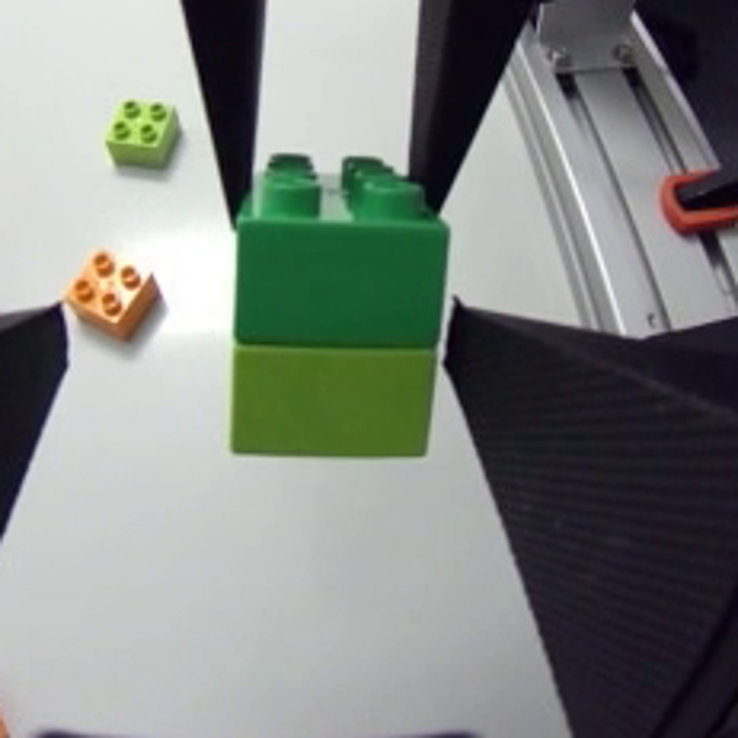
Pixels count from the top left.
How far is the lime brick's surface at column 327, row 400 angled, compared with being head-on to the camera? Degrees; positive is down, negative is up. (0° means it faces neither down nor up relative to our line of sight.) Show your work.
Normal (right, down, forward): (0.09, 0.42, -0.90)
Result: 27

